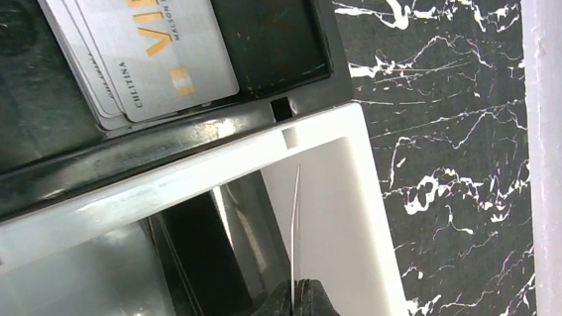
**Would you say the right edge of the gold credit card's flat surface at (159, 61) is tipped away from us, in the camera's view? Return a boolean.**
True

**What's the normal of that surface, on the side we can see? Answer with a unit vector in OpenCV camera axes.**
x=0.52, y=-0.06, z=-0.86

